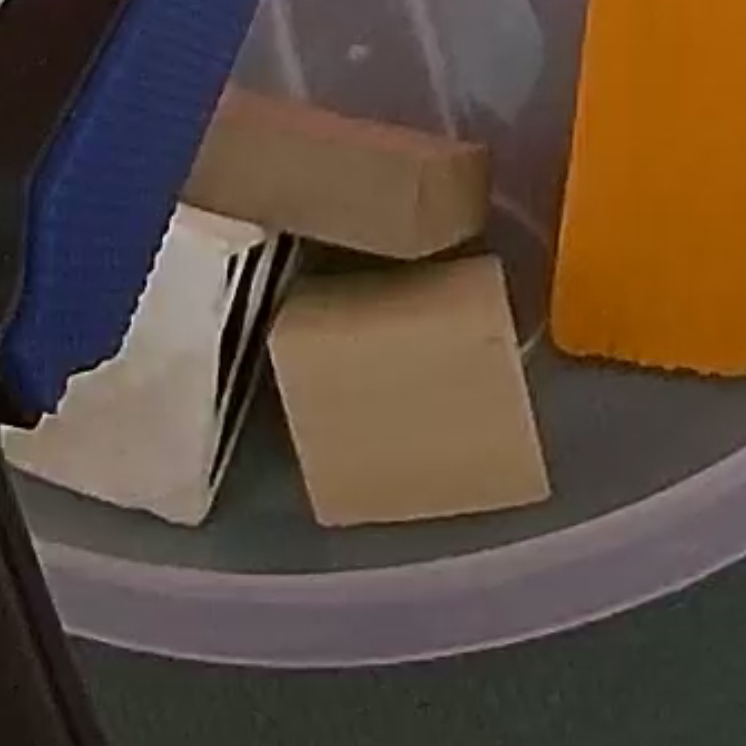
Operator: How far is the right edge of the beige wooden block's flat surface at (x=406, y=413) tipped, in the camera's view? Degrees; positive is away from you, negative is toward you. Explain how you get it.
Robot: Normal (right, down, forward): x=-0.03, y=0.33, z=-0.94
Result: 0
